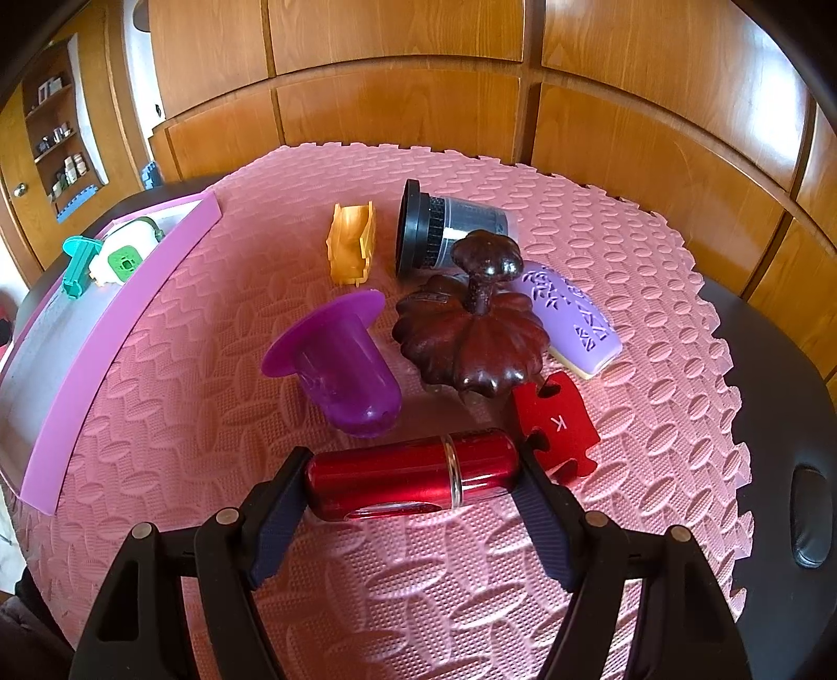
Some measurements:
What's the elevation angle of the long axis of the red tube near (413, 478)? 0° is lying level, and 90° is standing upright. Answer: 0 degrees
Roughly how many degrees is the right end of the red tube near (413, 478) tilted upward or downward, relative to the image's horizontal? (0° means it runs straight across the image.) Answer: 9 degrees up
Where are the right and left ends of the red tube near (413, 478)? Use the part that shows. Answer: (518, 458) and (306, 490)
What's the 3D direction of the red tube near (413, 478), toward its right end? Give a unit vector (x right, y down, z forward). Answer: (0.99, -0.12, 0.12)
